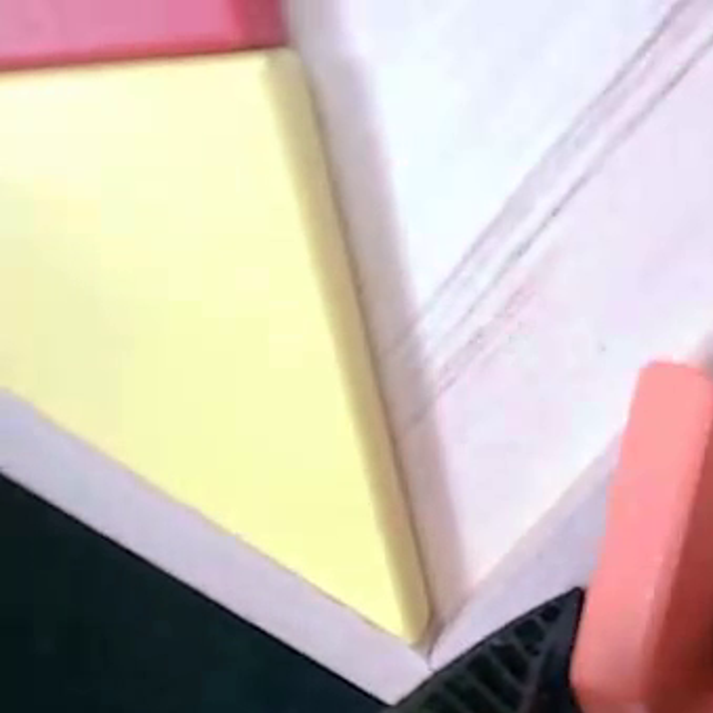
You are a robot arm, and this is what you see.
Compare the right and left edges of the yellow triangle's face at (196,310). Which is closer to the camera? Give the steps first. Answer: Normal (right, down, forward): (-0.30, 0.32, -0.90)
Result: the right edge
